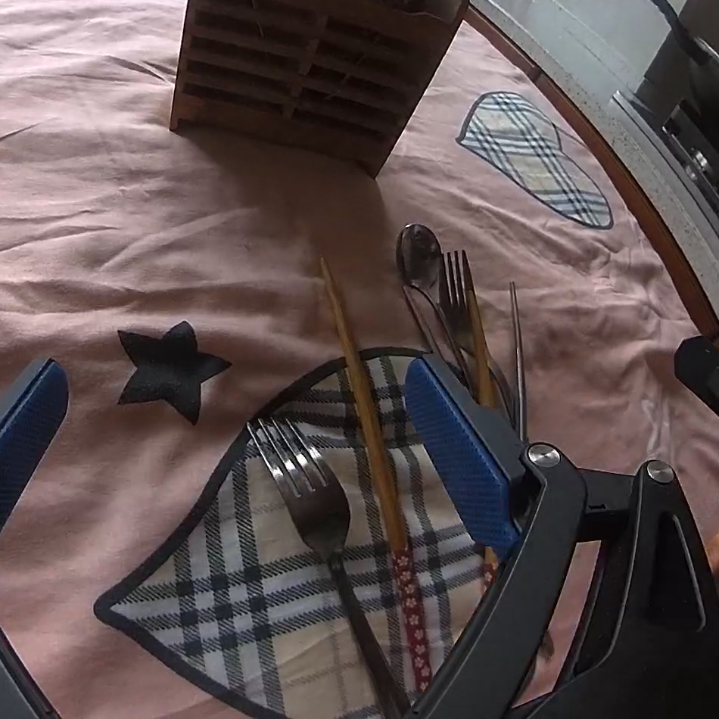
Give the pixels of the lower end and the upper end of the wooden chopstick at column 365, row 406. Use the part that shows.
column 400, row 552 and column 322, row 258

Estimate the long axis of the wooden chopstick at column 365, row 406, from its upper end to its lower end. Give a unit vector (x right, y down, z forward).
(0.27, 0.91, -0.32)

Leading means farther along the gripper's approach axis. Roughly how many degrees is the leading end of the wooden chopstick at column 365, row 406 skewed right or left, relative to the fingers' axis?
10° left

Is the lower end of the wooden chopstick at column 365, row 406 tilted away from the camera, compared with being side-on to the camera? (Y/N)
N

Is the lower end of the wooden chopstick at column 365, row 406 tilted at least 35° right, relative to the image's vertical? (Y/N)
N

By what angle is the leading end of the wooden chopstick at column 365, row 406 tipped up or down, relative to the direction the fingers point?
37° up

